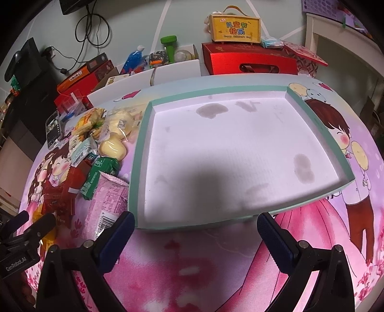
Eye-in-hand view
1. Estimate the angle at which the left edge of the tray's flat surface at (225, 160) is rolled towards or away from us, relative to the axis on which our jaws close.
9° away
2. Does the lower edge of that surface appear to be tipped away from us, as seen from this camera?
No
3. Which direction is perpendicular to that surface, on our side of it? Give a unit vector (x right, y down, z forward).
(-0.17, -0.59, -0.79)
